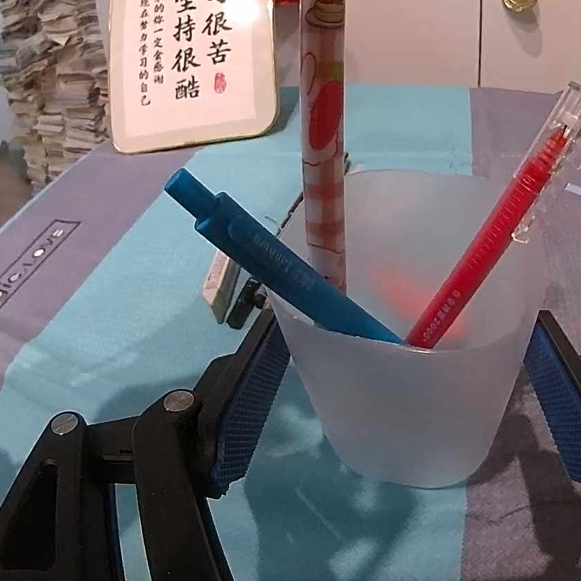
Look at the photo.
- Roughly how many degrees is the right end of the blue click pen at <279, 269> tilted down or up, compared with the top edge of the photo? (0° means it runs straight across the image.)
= down by 38°
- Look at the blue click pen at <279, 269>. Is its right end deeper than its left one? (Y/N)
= Y
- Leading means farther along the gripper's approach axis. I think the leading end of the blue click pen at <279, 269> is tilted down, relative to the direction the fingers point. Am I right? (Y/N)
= Y
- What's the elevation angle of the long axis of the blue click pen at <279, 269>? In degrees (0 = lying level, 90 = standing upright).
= 59°
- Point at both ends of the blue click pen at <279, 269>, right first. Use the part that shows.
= <395, 353> and <171, 177>
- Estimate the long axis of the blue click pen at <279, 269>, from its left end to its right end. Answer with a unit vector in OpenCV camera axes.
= (0.68, 0.50, 0.55)
